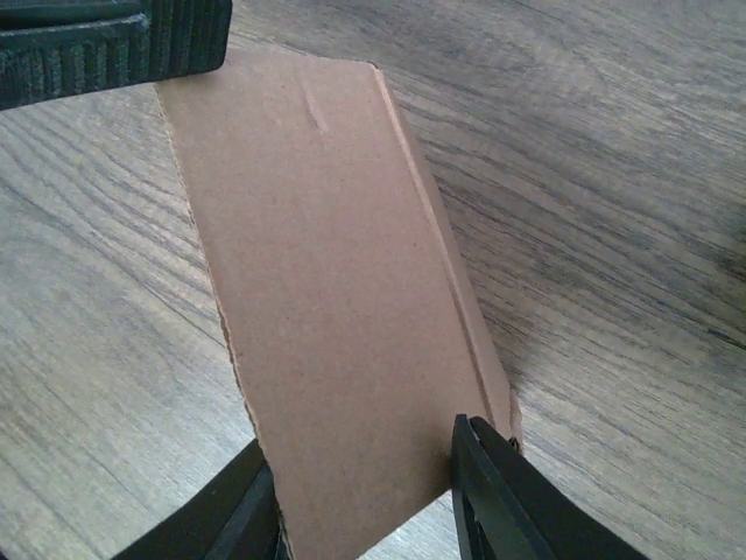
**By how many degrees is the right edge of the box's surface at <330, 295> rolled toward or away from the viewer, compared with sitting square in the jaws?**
32° away from the viewer

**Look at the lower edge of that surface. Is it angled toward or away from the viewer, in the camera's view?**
toward the viewer

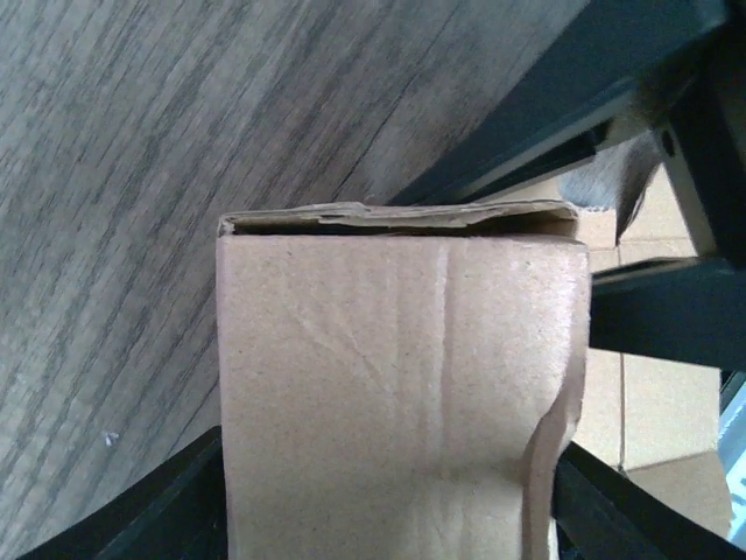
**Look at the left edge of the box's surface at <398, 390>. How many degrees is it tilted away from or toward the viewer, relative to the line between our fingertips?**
7° toward the viewer

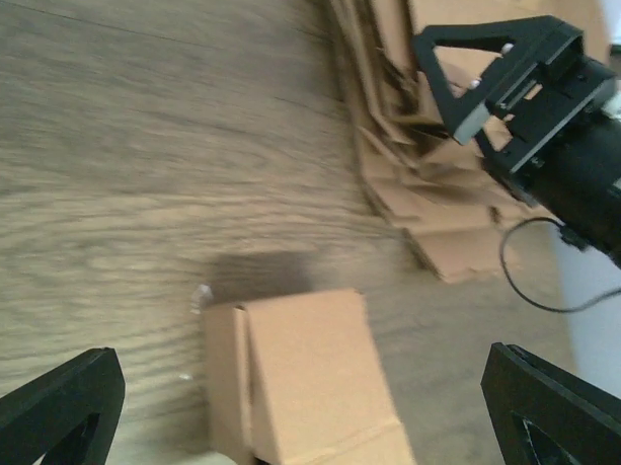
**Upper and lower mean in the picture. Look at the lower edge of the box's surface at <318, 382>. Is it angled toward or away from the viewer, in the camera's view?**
toward the viewer

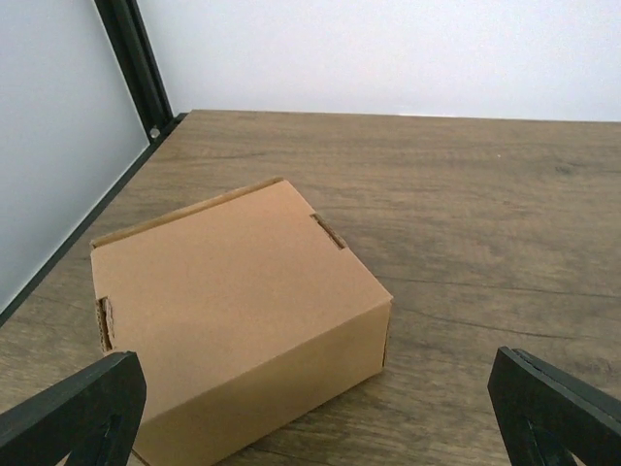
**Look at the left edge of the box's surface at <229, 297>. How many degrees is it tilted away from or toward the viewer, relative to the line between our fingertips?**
2° away from the viewer

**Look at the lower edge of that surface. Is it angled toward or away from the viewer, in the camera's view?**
toward the viewer

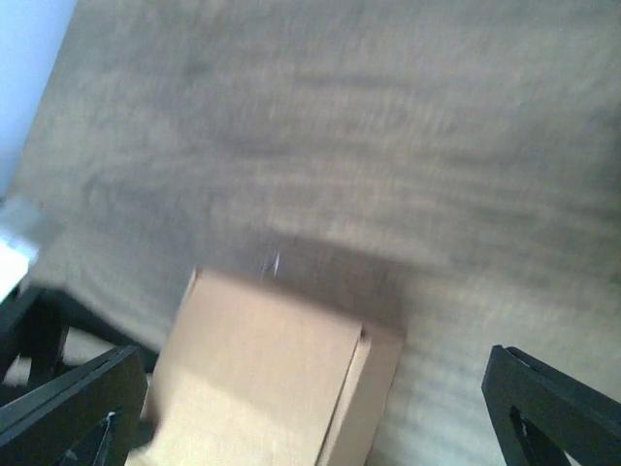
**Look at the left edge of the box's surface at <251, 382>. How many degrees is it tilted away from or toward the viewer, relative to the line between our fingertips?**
23° away from the viewer

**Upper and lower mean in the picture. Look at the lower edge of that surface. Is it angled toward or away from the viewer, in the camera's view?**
toward the viewer

